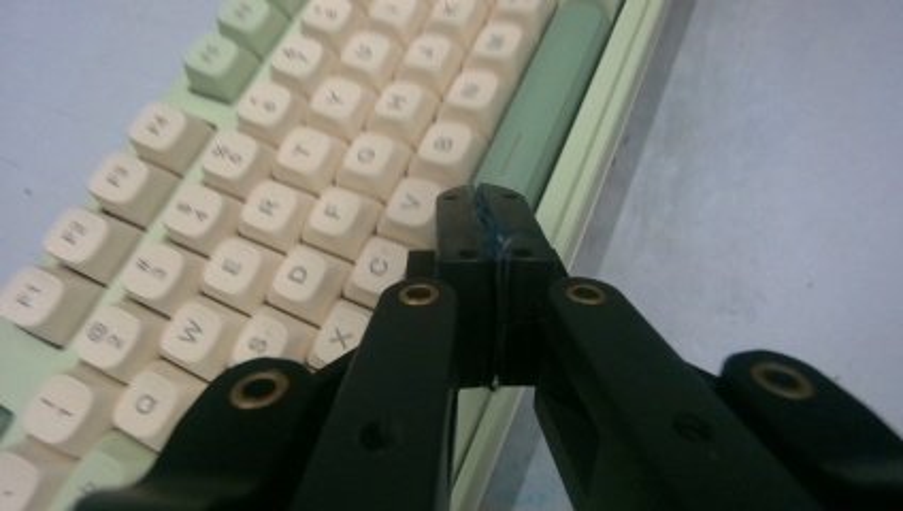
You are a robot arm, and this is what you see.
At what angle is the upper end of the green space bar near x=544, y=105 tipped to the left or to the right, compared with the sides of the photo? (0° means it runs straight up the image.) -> 26 degrees to the right
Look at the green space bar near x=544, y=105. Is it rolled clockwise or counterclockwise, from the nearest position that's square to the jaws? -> Clockwise
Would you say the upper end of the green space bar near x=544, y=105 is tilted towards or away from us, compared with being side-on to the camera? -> Away from us
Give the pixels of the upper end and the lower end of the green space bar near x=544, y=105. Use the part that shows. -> x=595, y=2 and x=501, y=194
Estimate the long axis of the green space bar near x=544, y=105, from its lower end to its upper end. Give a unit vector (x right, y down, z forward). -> x=0.43, y=-0.85, z=0.30
